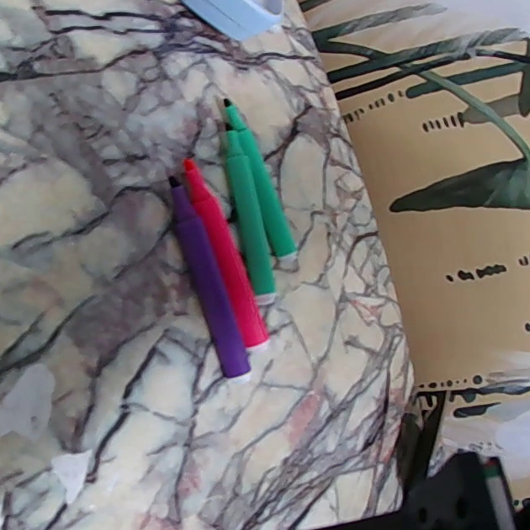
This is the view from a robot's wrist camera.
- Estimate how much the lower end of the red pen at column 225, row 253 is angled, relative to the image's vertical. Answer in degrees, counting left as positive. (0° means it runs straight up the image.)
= -21
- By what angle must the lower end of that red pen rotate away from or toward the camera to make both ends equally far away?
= Turn it 6° toward the camera
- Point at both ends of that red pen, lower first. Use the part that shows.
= column 261, row 348 and column 187, row 158
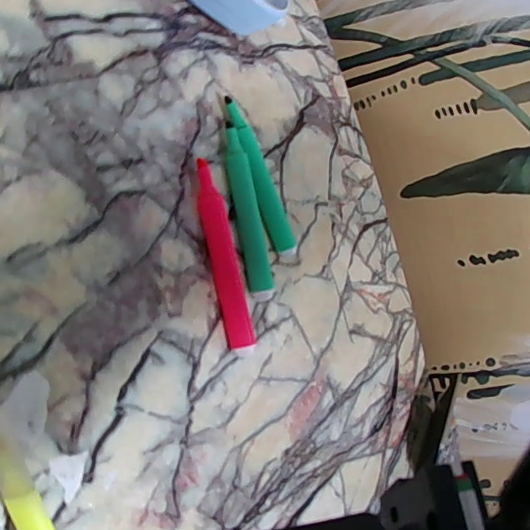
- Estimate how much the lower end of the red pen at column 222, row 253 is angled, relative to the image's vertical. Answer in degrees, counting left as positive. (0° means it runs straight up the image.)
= -13
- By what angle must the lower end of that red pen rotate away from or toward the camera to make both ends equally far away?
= Turn it 6° away from the camera
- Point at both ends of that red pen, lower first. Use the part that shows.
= column 244, row 348 and column 200, row 158
